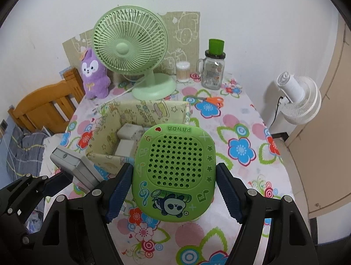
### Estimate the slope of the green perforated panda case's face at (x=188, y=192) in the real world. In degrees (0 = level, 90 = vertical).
11 degrees

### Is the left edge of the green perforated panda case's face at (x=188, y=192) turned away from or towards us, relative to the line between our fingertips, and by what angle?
0 degrees

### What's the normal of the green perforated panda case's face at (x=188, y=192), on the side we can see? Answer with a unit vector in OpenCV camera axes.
(0.00, -0.44, -0.90)

